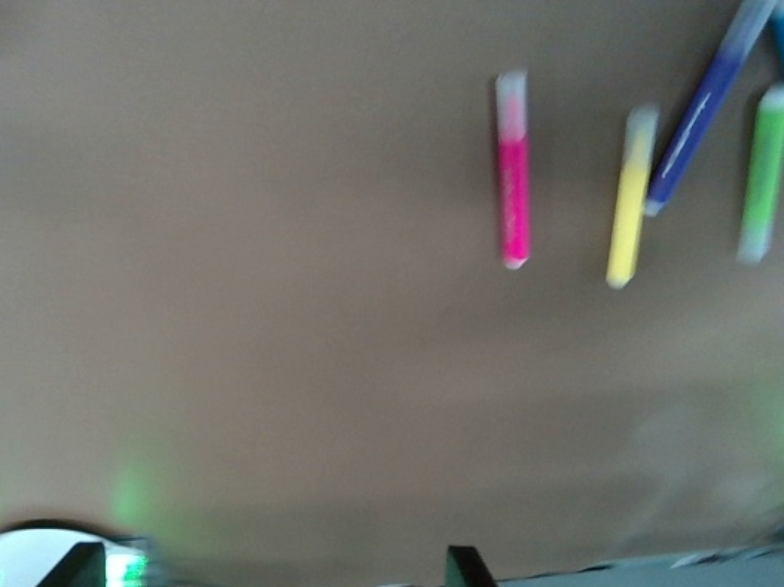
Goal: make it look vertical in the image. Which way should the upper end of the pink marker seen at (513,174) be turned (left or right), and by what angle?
Turn it 1° right.
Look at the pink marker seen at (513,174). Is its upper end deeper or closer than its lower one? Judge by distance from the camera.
Closer.
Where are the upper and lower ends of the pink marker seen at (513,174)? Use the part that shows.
(511,72) and (515,267)
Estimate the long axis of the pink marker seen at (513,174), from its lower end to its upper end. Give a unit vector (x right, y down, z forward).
[-0.17, -0.74, -0.65]
